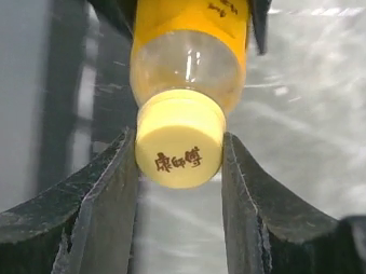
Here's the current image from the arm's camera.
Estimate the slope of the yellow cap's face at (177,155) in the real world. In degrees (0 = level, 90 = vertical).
42 deg
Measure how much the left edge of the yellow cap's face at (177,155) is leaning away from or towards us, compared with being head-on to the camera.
away from us by 1 deg
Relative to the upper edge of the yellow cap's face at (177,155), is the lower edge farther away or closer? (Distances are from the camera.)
farther away
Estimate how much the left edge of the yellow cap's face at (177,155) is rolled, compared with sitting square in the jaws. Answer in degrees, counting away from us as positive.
-2
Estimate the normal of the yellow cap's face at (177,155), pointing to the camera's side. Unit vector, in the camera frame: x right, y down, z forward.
[-0.01, 0.59, -0.81]
